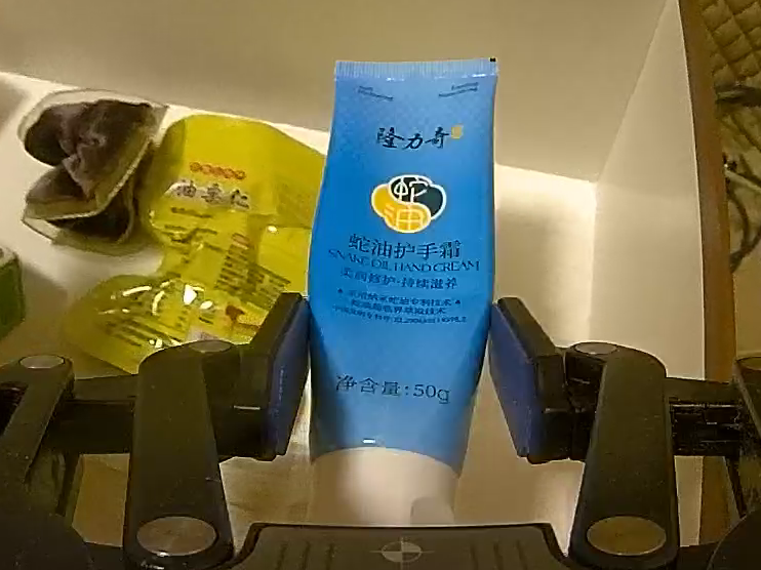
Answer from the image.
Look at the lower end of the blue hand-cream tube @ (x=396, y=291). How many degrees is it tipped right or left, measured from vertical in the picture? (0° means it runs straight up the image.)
3 degrees left
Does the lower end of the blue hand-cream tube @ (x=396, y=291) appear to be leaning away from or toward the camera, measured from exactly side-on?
Toward the camera
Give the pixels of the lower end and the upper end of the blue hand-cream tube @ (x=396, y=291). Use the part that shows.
(x=383, y=527) and (x=409, y=53)
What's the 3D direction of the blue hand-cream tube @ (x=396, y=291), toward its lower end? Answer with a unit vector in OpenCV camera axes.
(-0.06, 0.86, -0.51)
